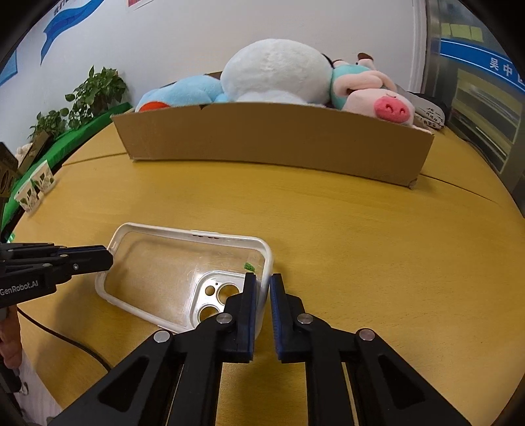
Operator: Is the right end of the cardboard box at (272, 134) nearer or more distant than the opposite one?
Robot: nearer
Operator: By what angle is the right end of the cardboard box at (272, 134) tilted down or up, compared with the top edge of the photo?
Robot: down by 4 degrees
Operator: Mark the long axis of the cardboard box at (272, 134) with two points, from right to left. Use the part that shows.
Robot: (429, 166) and (112, 143)
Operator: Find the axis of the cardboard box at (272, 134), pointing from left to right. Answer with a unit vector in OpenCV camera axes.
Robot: (0.98, 0.14, -0.17)
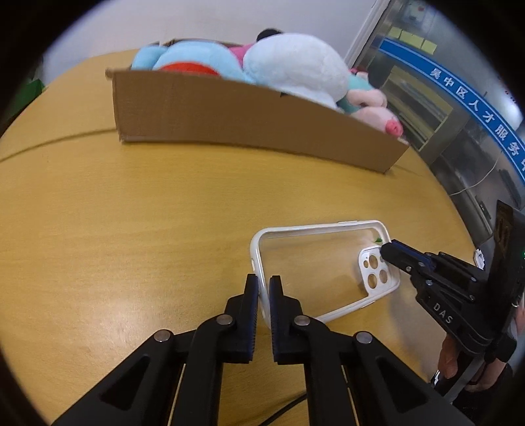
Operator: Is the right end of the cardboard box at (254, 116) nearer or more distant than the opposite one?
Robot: more distant
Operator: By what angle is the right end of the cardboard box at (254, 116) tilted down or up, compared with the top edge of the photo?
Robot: down by 10 degrees
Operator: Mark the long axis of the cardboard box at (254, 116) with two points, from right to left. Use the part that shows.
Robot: (401, 165) and (100, 110)
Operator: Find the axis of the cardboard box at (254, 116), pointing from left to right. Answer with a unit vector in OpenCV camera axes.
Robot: (0.92, 0.02, 0.40)
